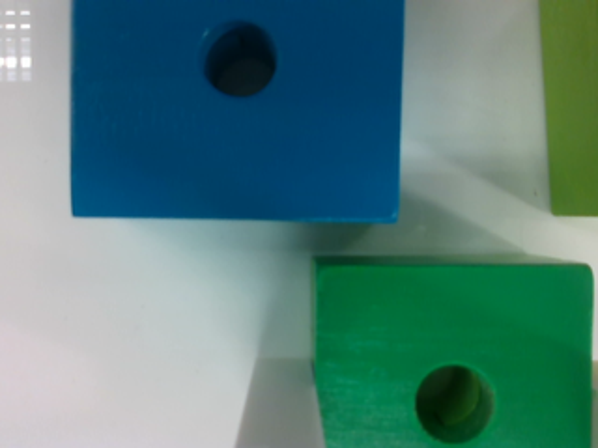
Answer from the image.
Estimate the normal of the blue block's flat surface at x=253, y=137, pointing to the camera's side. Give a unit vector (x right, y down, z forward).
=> (0.02, 0.02, -1.00)
